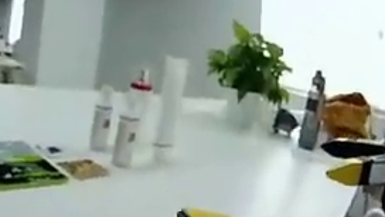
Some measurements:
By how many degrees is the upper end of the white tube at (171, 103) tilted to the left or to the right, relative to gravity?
1 degree to the left
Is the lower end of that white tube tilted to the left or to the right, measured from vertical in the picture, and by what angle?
9 degrees to the left
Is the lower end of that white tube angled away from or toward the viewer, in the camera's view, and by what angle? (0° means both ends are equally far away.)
5 degrees away from the viewer
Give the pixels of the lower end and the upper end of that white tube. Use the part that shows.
(162, 147) and (177, 58)
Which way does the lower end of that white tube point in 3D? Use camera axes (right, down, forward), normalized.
[-0.17, 0.98, 0.09]
